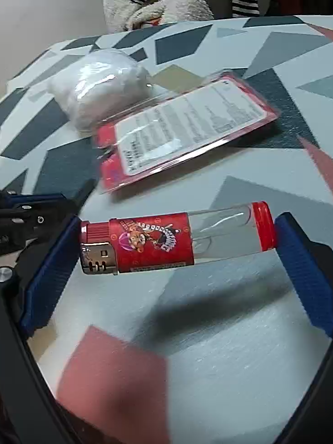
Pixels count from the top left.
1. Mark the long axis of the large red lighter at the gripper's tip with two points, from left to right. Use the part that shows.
[80, 250] and [273, 223]
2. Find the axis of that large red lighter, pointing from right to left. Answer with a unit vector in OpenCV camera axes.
(-0.99, 0.14, 0.02)
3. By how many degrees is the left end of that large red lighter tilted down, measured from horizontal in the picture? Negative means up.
8
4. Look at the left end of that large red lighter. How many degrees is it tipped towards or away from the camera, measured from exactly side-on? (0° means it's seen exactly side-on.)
0 degrees
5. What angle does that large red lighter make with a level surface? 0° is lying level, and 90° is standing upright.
11 degrees
